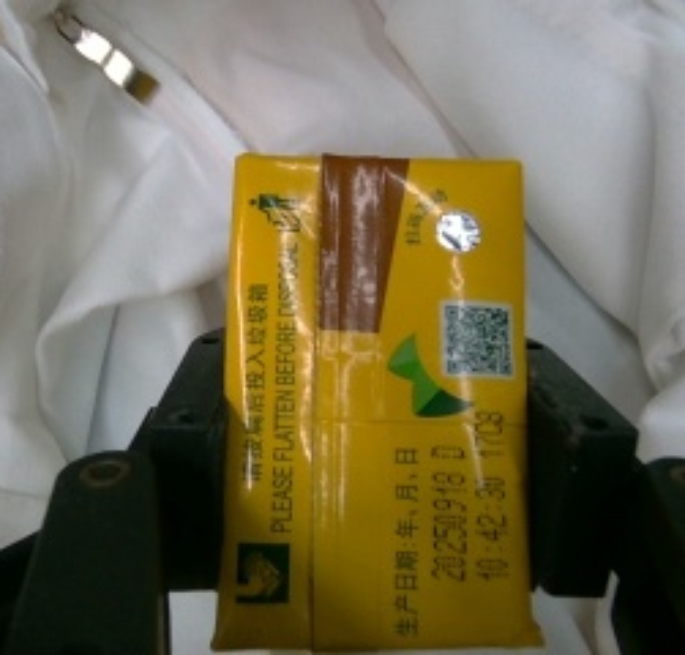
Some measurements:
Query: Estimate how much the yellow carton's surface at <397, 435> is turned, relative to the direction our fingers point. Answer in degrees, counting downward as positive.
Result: -24
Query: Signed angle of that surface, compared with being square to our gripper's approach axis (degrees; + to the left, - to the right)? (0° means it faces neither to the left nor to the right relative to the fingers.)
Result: -1
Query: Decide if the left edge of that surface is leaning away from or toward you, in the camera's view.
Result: toward me
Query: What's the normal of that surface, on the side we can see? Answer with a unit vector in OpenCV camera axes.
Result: [0.08, -0.11, -0.99]
